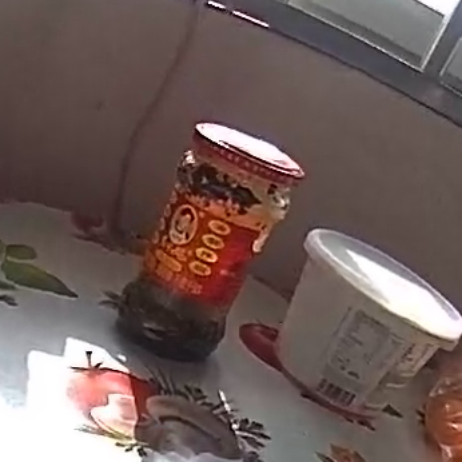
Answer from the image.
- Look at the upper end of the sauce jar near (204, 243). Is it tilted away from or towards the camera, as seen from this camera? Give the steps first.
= Ends: upper (251, 135); lower (158, 353)
Axis, lower to upper (right, down, forward): [0.39, -0.88, -0.27]
Result: towards the camera
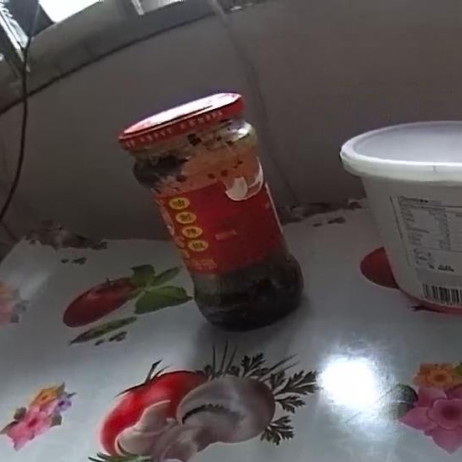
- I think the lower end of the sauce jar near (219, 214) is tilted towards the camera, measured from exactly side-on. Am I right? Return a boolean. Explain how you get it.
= Ends: lower (260, 326); upper (174, 107)
Axis, upper to lower (right, down, forward): [0.31, 0.88, 0.35]
Result: false
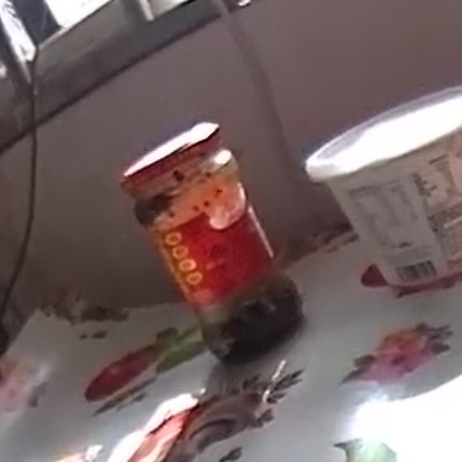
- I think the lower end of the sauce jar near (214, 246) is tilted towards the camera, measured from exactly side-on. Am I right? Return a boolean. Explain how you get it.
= Ends: lower (267, 350); upper (165, 142)
Axis, upper to lower (right, down, forward): [0.45, 0.87, 0.18]
Result: false
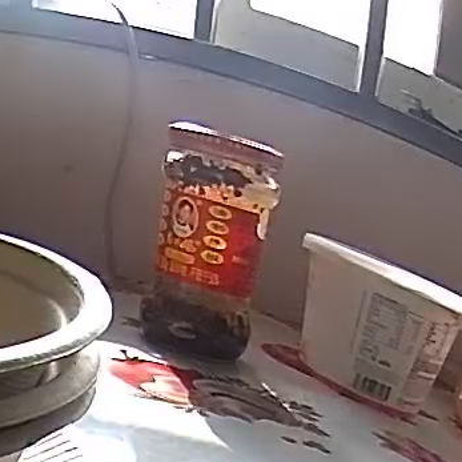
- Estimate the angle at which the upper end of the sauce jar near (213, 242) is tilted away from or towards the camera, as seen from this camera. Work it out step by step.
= Ends: upper (227, 133); lower (193, 353)
Axis, lower to upper (right, down, forward): [0.21, -0.97, -0.06]
Result: 5 deg towards the camera
